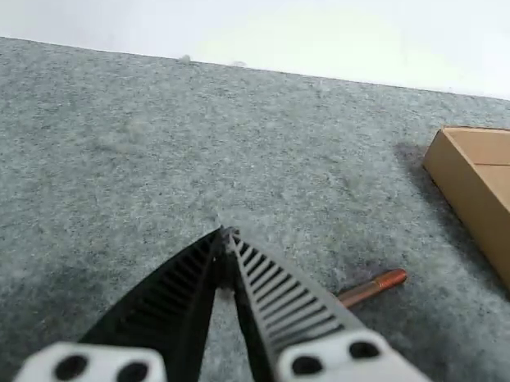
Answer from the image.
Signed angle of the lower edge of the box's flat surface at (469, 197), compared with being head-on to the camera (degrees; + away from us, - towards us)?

2

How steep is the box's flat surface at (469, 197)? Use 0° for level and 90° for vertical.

87 degrees

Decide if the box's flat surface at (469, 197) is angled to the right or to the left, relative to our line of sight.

left

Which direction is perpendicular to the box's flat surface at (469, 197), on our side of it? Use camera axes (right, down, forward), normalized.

(-0.98, 0.01, -0.18)

